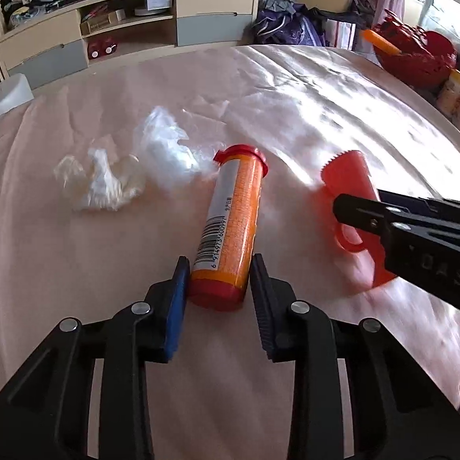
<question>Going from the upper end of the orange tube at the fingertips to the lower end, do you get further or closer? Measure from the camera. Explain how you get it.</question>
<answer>Ends: lower (213, 309); upper (247, 145)
Axis, upper to lower (right, down, forward): x=-0.17, y=0.83, z=-0.53
Result: Closer</answer>
